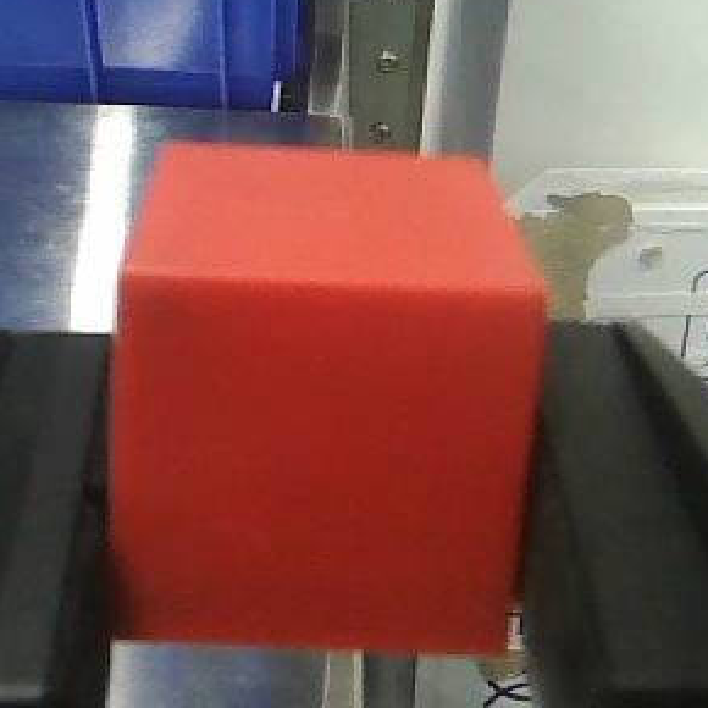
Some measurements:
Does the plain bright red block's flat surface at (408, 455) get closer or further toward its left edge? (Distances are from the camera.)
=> Closer.
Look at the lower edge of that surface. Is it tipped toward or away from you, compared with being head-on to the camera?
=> Away.
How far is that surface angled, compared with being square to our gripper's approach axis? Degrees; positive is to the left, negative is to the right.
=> -3
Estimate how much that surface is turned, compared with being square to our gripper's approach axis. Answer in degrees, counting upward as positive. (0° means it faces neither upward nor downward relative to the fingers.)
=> 0
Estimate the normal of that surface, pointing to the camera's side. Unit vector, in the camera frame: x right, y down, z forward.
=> x=0.09, y=0.56, z=-0.83
